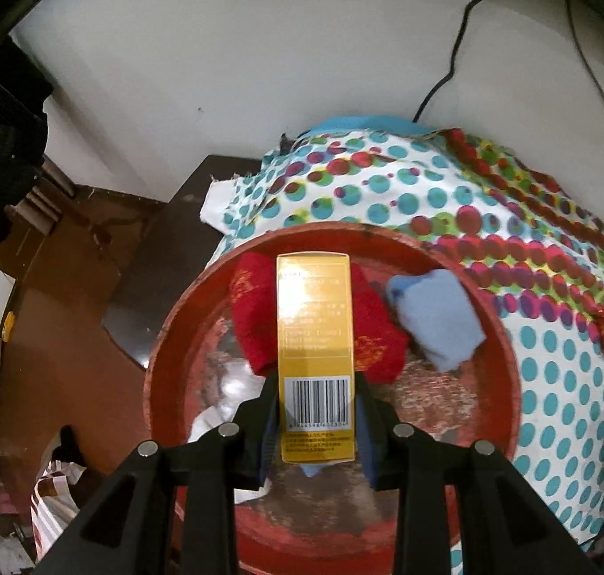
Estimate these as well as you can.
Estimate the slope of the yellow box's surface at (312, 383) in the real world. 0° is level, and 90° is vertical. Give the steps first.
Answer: Normal (right, down, forward): x=0.06, y=-0.34, z=-0.94
Up: x=-0.16, y=-0.39, z=-0.91
Result: 13°
